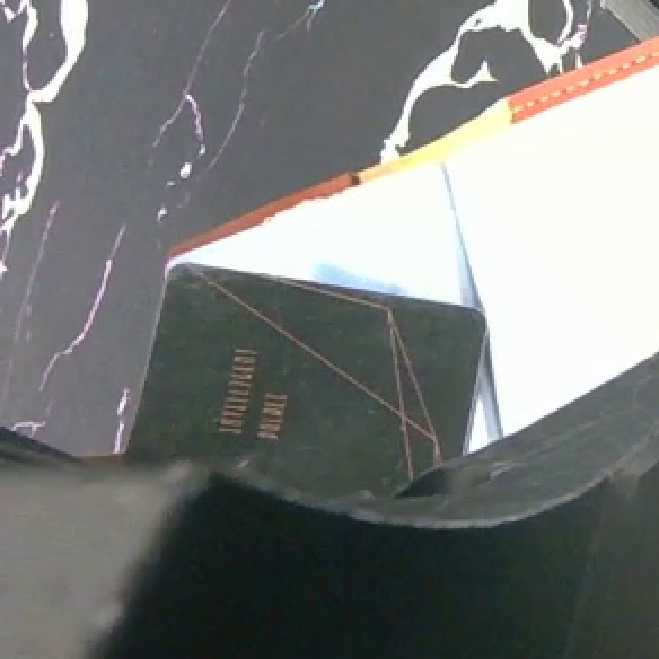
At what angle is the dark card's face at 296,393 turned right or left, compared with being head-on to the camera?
Left by 21 deg.

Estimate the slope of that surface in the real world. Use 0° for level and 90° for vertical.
37 deg.

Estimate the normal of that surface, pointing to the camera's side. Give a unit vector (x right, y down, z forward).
(-0.33, -0.06, -0.94)

